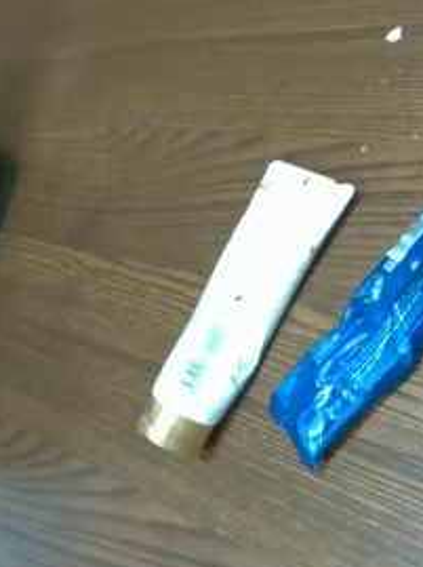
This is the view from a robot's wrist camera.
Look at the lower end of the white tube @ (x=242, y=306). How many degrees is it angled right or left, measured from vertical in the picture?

27 deg left

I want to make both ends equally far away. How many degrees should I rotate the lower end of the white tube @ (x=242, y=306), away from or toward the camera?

turn it 8 deg away from the camera

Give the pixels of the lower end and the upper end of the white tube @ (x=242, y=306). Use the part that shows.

(x=168, y=450) and (x=314, y=165)

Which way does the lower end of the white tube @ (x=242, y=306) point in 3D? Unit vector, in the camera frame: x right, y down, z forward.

(-0.46, 0.88, -0.14)

